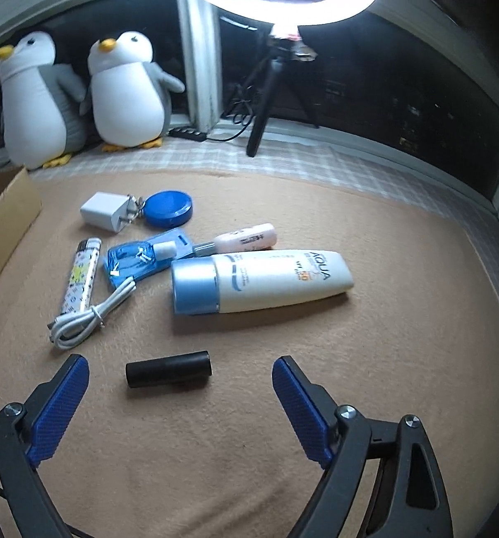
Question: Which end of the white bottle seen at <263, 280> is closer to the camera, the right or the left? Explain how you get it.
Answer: Ends: right <352, 272>; left <172, 288>
Axis, left to right (right, down, forward): (0.95, -0.08, 0.29)
Result: left

